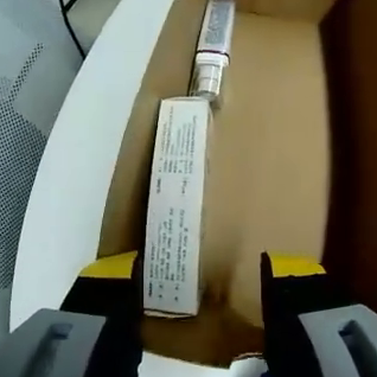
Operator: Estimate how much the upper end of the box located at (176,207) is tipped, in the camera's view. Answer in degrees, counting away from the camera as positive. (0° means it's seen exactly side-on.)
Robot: 6
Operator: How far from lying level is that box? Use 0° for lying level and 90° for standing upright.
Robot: 1°
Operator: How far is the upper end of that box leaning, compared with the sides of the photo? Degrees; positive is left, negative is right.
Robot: -5
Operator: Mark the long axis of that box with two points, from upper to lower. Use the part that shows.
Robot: (186,97) and (168,315)
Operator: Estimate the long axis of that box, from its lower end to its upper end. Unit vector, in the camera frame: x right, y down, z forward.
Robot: [0.08, -0.98, 0.16]
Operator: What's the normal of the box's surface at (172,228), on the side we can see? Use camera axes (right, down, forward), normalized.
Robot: [-0.11, -0.18, -0.98]
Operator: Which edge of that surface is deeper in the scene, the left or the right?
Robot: left
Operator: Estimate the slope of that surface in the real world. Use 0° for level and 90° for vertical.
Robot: 3°
